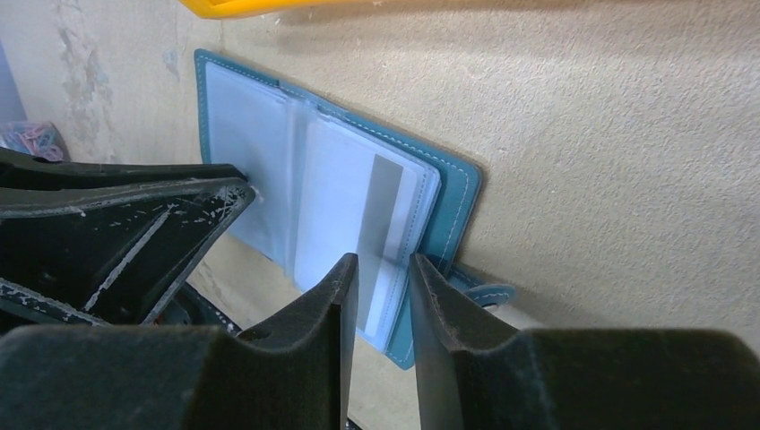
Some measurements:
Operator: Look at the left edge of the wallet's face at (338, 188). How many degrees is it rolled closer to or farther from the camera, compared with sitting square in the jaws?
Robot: farther by 36 degrees
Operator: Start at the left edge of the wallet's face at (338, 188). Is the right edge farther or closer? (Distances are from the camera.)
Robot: closer
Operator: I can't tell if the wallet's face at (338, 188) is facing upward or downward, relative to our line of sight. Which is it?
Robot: down
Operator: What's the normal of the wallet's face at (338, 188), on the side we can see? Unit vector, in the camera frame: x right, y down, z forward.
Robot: [-0.60, 0.33, -0.73]
